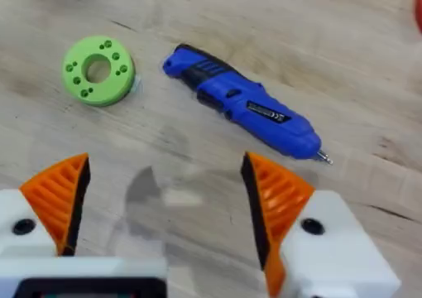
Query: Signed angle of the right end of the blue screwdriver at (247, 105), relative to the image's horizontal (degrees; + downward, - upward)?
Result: 35
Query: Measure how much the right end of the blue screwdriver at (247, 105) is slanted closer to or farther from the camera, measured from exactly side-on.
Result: 0°
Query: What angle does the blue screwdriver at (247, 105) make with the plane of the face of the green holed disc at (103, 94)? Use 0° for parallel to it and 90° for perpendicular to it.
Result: 2°
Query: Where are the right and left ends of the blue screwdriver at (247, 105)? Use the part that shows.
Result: (332, 163) and (171, 52)
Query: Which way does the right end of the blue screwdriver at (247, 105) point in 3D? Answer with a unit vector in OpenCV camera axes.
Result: x=0.80, y=0.60, z=-0.01
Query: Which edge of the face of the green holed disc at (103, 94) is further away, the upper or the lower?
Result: upper
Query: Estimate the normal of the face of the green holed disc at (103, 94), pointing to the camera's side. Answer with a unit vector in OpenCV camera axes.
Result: x=0.10, y=-0.10, z=-0.99
